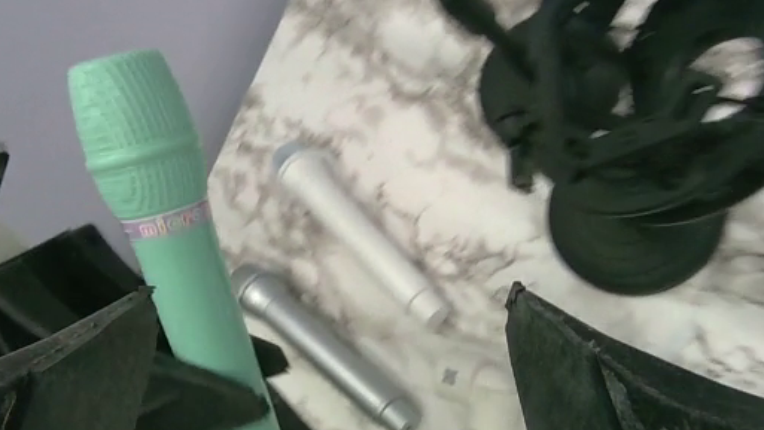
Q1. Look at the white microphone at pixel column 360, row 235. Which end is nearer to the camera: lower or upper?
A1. lower

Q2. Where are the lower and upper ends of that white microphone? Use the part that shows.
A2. column 441, row 323 and column 280, row 146

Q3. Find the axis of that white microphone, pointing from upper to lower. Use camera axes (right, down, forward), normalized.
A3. x=0.59, y=0.61, z=-0.53

